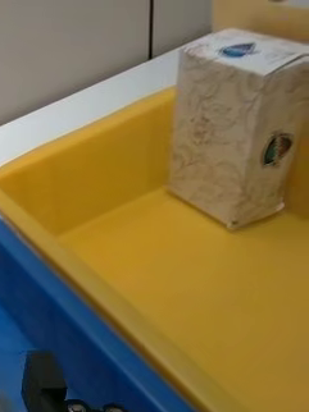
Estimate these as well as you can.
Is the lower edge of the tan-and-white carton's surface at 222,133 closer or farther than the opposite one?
farther
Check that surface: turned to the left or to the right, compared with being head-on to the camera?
to the left
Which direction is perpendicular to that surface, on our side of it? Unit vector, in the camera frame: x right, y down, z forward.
(-0.74, 0.39, -0.54)
